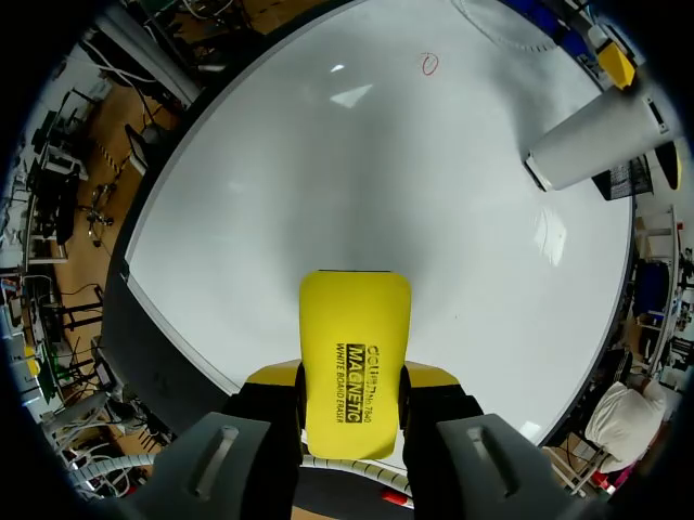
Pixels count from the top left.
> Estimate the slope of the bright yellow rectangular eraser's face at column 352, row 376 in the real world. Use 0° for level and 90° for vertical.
2 deg
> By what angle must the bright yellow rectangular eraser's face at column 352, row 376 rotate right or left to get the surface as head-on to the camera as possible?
0 deg
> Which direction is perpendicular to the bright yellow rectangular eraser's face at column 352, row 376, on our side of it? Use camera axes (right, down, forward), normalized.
[-0.03, -0.05, -1.00]
